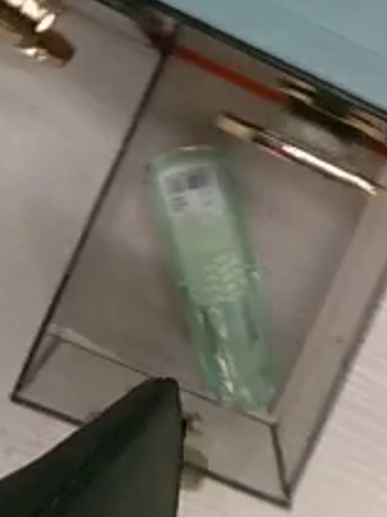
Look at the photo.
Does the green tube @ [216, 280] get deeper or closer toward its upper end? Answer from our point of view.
Closer.

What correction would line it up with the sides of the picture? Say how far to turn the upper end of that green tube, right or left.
Turn it 13 degrees right.

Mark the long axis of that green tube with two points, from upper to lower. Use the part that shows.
[186, 146] and [246, 414]

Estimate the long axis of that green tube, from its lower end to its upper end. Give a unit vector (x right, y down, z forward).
[-0.21, -0.94, -0.29]

